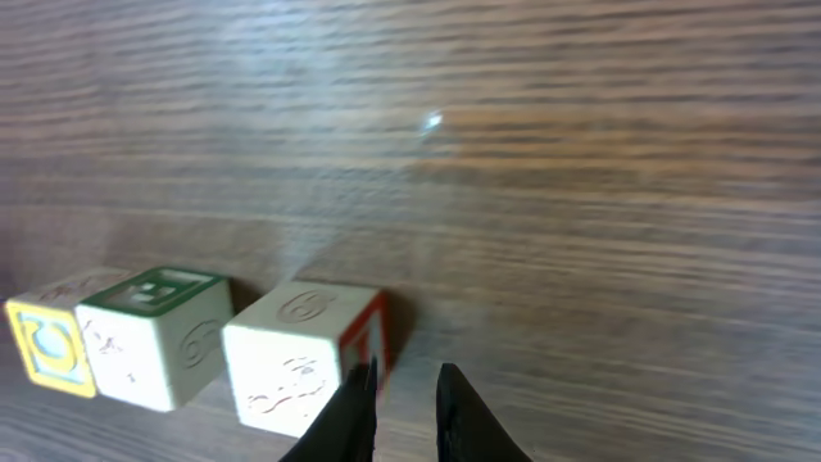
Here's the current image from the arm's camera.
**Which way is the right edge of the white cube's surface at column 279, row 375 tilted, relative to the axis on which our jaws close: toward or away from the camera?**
toward the camera

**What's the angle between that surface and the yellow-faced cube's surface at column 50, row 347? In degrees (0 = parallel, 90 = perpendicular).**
5°

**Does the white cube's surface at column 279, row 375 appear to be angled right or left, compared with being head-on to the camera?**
left

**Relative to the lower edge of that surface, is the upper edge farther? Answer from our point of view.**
nope

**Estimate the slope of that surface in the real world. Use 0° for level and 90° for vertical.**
5°

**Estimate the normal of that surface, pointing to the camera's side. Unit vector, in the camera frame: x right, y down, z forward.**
x=-0.26, y=0.22, z=-0.94

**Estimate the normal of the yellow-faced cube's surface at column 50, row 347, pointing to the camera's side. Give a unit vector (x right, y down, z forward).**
x=-0.31, y=0.29, z=-0.91

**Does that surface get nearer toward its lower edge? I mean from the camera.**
nope

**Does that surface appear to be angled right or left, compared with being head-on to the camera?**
left

